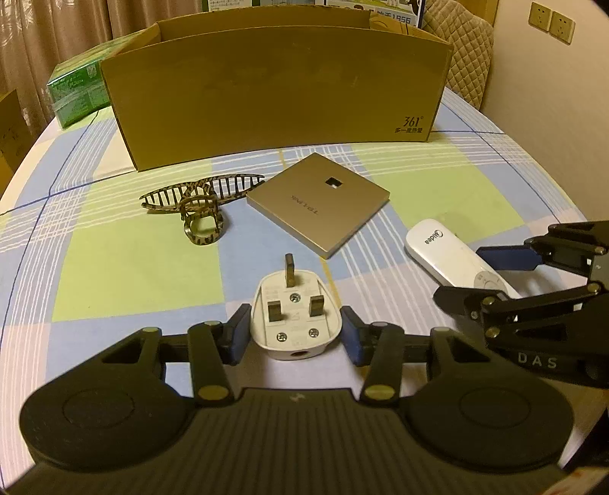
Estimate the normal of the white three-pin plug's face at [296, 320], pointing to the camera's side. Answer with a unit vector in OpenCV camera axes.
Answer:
[0.03, -0.64, -0.77]
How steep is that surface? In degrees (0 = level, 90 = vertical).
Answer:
3°
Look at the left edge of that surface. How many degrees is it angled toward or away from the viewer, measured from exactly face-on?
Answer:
1° toward the viewer
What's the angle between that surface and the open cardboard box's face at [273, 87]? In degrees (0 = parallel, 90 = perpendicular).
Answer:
85°
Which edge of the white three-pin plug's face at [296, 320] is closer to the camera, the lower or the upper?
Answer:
the lower edge
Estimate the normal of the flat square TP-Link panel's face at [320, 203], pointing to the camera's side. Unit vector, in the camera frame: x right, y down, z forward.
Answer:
[0.04, -0.60, -0.80]
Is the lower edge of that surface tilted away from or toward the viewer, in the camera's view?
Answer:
toward the viewer
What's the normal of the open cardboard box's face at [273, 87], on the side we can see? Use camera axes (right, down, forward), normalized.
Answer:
[0.21, 0.81, -0.54]
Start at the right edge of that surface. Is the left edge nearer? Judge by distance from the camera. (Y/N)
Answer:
Y
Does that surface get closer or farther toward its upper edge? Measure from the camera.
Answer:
closer
